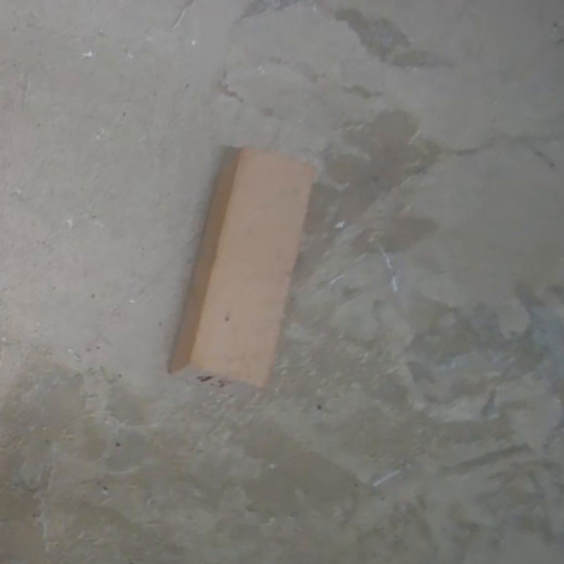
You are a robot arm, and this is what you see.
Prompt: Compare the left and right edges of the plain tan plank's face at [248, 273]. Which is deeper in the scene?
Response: right

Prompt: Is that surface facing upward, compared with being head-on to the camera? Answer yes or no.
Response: yes

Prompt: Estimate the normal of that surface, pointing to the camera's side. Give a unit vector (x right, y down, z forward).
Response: [0.54, -0.35, -0.77]

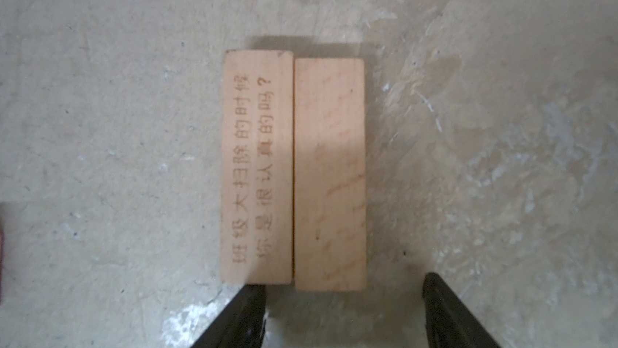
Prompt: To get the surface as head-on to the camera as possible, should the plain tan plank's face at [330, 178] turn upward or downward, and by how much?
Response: turn it 5° up

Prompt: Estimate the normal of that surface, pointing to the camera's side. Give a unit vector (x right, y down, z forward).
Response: [-0.13, 0.08, -0.99]

